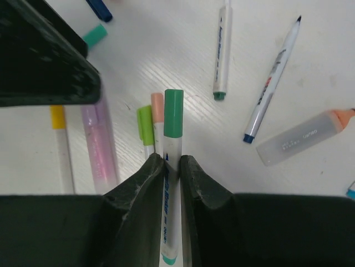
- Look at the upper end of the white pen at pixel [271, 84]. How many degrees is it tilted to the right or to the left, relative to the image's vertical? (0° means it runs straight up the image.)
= 23° right
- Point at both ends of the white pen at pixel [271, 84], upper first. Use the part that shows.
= [300, 15] and [246, 142]
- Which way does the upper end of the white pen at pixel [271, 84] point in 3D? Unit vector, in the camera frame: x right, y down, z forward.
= x=0.39, y=-0.92, z=-0.03
